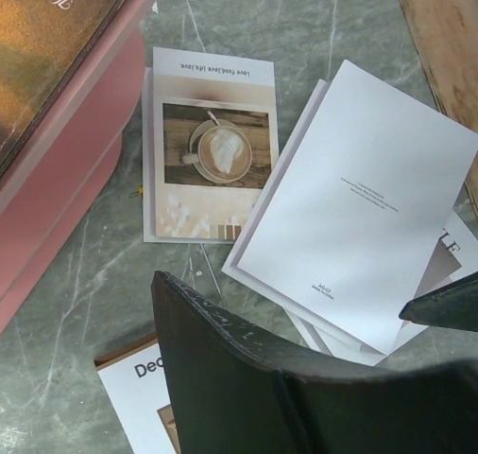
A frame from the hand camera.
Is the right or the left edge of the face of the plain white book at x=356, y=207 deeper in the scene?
The right edge
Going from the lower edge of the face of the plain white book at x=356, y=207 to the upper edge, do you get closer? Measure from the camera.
No
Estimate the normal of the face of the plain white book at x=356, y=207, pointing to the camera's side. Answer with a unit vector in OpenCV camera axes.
(0.41, -0.15, -0.90)
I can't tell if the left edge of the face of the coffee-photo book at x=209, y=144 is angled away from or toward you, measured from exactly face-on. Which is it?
Toward me
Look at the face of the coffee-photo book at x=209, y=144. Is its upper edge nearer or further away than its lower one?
Further away
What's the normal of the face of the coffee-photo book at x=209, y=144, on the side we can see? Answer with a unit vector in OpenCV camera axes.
(0.51, -0.14, -0.85)
